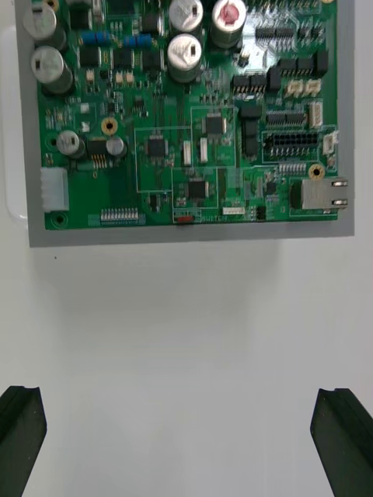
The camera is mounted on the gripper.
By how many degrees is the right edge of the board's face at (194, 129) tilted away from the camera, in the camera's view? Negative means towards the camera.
2
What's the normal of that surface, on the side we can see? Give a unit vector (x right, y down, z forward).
x=0.00, y=0.09, z=-1.00
